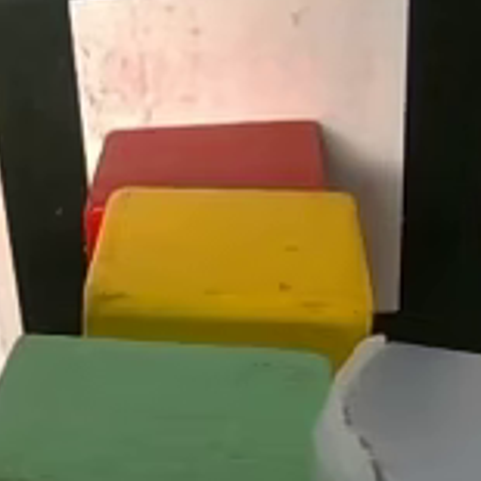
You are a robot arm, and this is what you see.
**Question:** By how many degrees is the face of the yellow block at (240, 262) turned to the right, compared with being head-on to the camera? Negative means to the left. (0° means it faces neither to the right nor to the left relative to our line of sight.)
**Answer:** 5

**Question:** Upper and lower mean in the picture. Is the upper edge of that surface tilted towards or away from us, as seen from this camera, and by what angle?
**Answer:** 61° away

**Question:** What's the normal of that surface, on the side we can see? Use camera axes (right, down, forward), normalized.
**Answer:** [0.04, -0.88, -0.47]

